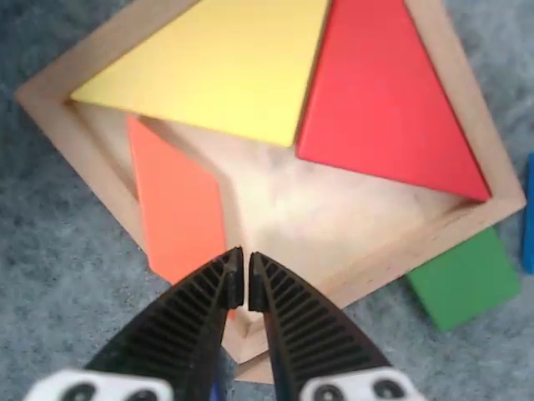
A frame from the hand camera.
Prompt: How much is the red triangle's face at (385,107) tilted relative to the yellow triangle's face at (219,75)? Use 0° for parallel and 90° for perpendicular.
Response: 2 degrees

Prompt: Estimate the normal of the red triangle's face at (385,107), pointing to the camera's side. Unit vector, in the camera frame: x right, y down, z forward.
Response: [0.06, 0.31, -0.95]

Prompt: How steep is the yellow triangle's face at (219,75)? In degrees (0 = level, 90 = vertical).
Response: 4 degrees

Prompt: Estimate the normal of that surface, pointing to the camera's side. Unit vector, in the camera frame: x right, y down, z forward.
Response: [0.03, 0.30, -0.95]

